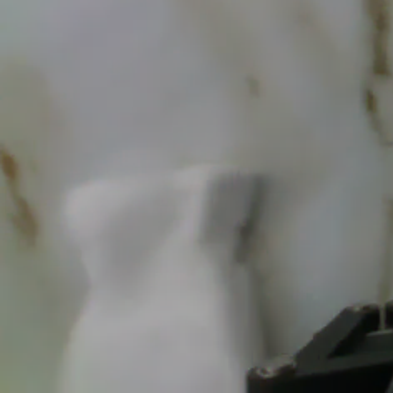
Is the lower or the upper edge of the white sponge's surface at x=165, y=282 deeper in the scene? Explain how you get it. Normal (right, down, forward): (-0.38, 0.10, -0.92)
Result: the lower edge
